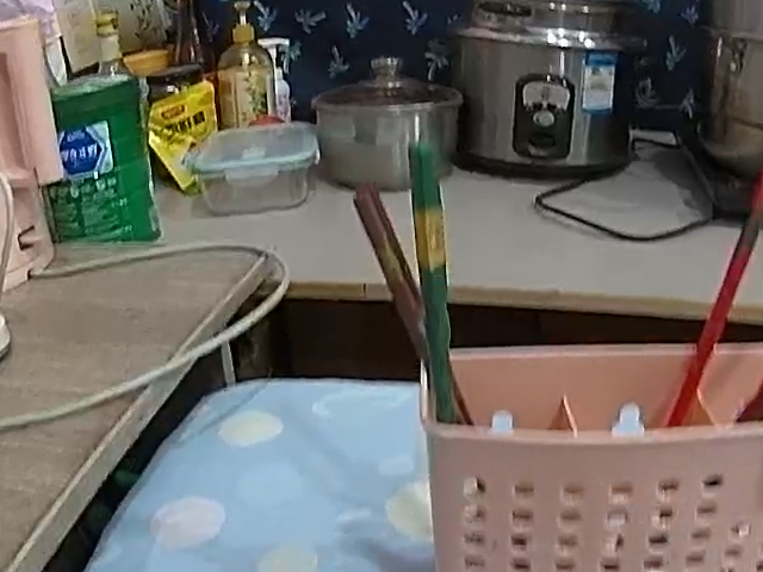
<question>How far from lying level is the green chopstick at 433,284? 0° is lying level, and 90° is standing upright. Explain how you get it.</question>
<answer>Ends: lower 444,424; upper 424,144
Axis, upper to lower (right, down, forward): [0.10, 0.85, 0.52]
Up: [-0.06, -0.91, -0.41]
Result: 83 deg</answer>
